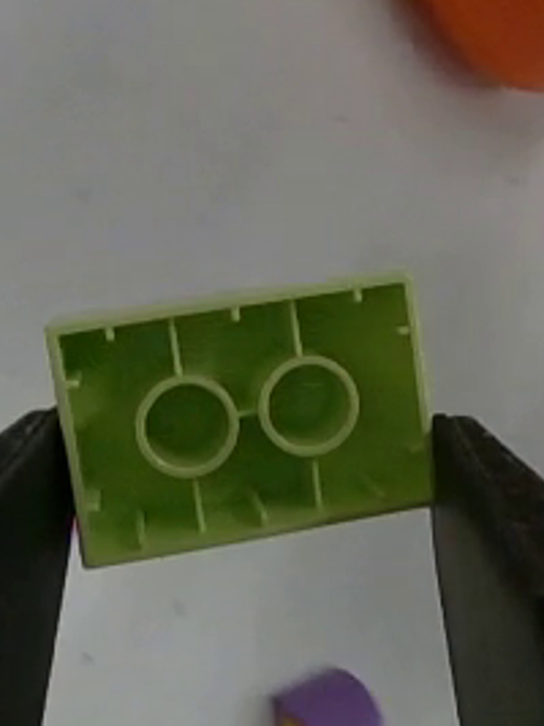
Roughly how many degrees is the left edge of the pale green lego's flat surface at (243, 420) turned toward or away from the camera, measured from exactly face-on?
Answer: toward by 6°
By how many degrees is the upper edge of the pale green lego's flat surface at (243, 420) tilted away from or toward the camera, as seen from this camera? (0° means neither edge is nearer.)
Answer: toward by 5°
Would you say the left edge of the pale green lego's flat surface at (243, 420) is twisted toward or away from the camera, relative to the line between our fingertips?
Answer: toward
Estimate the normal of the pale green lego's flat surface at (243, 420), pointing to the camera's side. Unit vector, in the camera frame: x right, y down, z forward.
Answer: (0.13, 0.04, -0.99)
